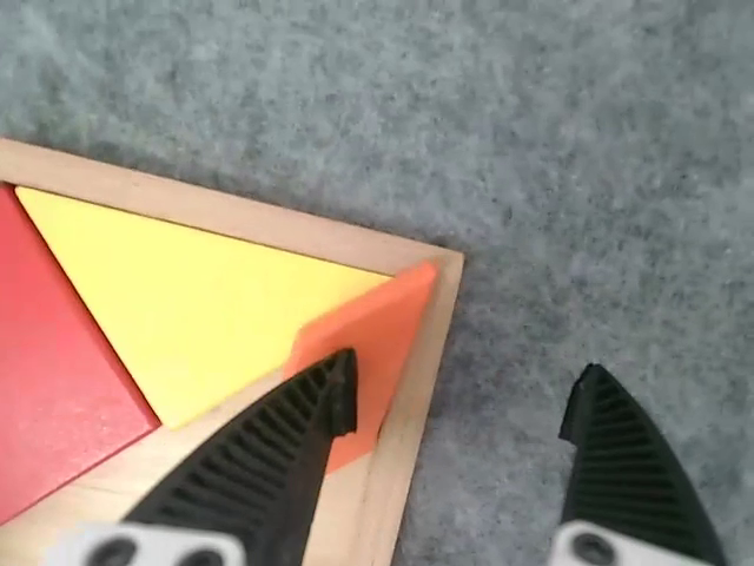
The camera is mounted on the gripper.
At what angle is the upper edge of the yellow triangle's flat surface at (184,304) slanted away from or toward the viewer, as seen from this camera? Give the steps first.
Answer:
Normal (right, down, forward): x=0.01, y=0.07, z=-1.00
Result: 6 deg toward the viewer
